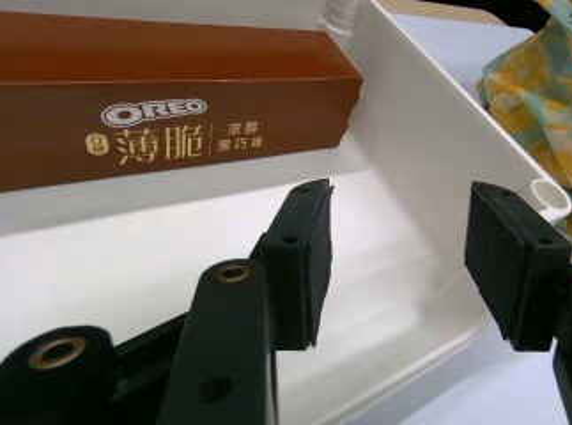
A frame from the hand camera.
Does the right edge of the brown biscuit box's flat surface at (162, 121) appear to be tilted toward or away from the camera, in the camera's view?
Away.

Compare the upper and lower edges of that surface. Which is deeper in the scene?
The lower edge.

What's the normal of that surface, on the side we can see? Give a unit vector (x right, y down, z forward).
x=0.39, y=0.75, z=-0.54

